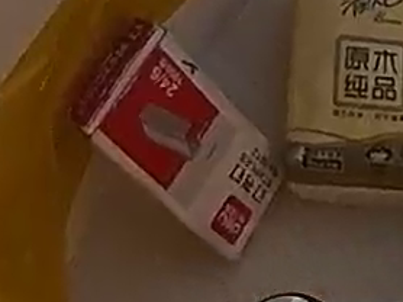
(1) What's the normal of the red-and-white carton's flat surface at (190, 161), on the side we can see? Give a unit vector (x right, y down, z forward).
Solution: (0.56, 0.33, -0.76)
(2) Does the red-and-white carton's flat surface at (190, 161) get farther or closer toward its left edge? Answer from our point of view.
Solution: closer
